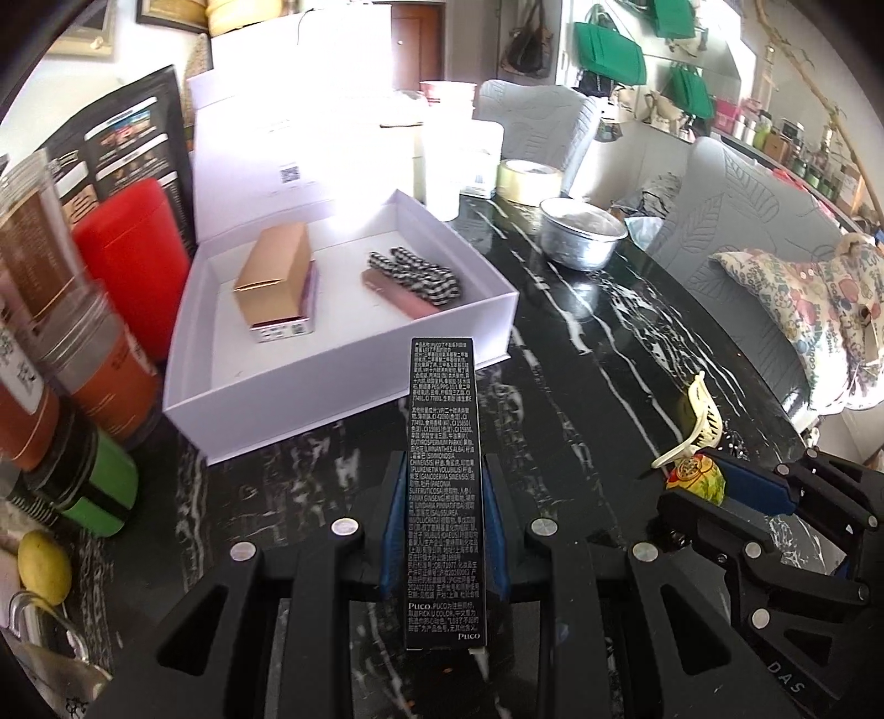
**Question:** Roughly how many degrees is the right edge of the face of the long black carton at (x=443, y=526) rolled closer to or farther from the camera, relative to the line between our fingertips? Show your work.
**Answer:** Normal (right, down, forward): [0.07, -0.56, -0.83]
Line between the fingertips: [1.00, 0.01, 0.02]
Result: 3° farther from the camera

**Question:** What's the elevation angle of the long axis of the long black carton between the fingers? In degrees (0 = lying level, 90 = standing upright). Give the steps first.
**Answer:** Ends: lower (x=447, y=653); upper (x=440, y=337)
Axis, upper to lower (right, down, forward): [0.02, 0.83, -0.55]
Up: [0.03, -0.67, -0.74]
Result: 9°

